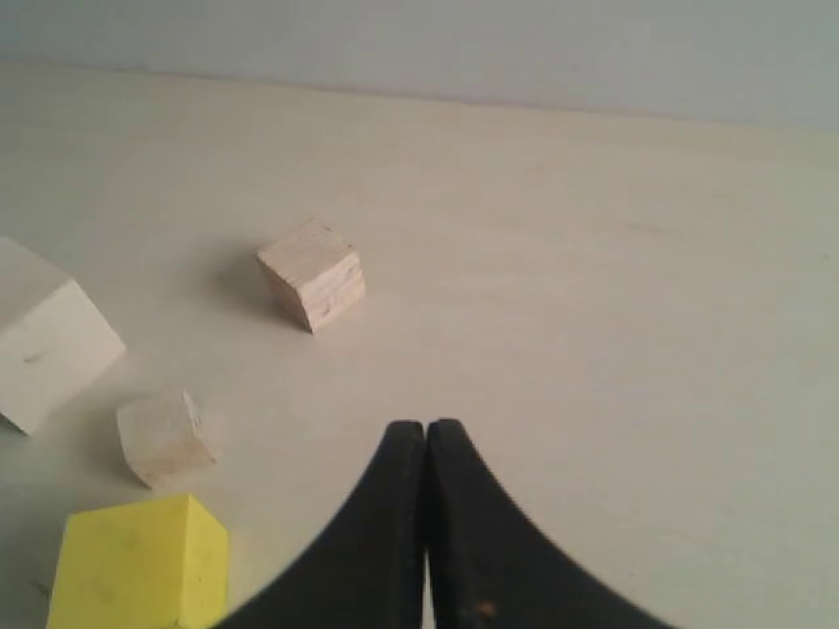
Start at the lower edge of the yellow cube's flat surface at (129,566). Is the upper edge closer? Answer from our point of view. No
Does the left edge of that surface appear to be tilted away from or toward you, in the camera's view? Away from me
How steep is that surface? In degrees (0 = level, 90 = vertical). 1 degree
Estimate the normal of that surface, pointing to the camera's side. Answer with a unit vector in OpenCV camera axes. x=-0.09, y=-0.61, z=-0.78
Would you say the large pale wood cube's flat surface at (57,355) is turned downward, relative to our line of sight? Yes
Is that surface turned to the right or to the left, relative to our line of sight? To the right
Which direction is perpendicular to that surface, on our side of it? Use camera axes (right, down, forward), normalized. x=0.82, y=0.50, z=-0.27
